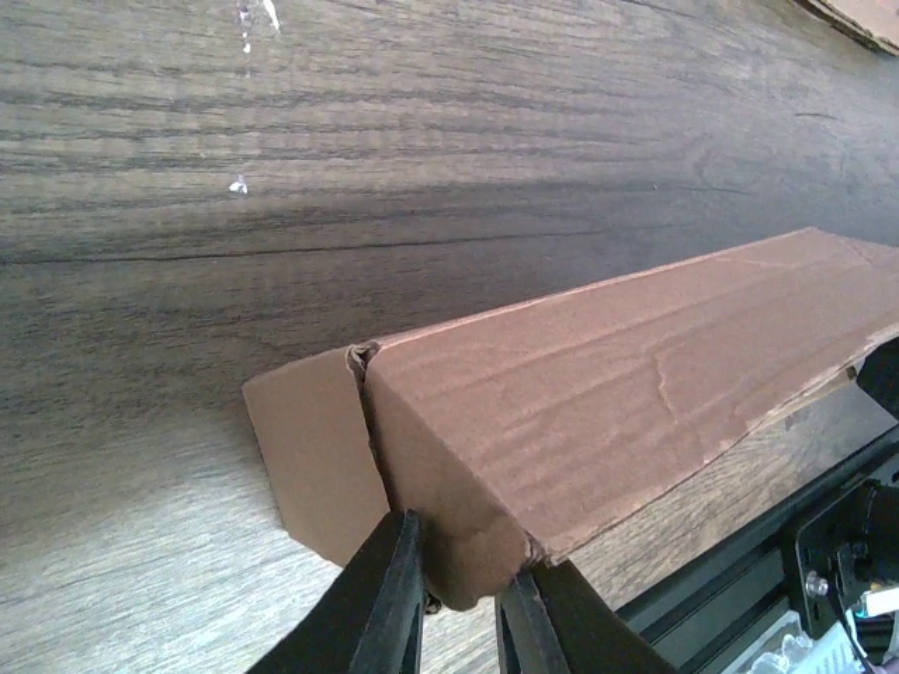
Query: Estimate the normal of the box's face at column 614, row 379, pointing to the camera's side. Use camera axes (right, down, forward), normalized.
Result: x=0.12, y=-0.81, z=-0.58
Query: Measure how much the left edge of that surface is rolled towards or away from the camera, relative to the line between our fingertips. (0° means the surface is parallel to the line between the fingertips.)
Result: 8 deg towards the camera
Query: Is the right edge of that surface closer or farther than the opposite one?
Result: farther
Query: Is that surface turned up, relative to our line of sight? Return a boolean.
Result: true
